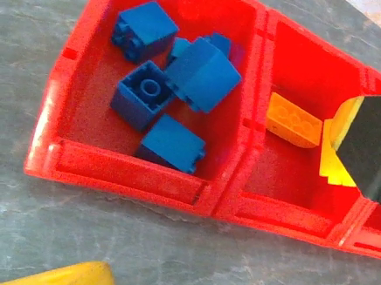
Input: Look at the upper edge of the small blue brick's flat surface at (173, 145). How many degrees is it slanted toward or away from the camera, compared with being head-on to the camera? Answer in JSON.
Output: {"direction": "away", "degrees": 21}
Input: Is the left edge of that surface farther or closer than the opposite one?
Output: Closer
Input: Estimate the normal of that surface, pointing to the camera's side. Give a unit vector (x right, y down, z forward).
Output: [0.33, -0.35, -0.88]
